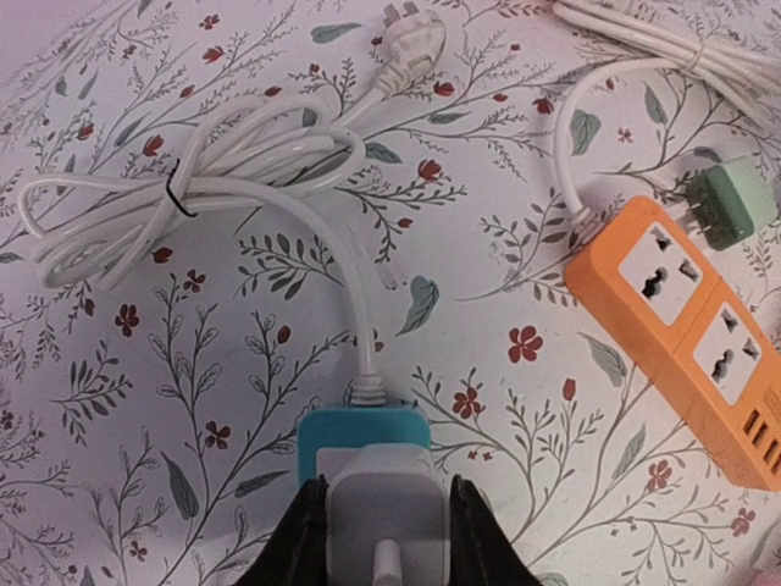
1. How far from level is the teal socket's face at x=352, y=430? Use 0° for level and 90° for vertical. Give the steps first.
Normal (right, down, forward): x=-0.06, y=-0.22, z=-0.97
Up: x=-0.06, y=-0.22, z=-0.97
Result: 0°.
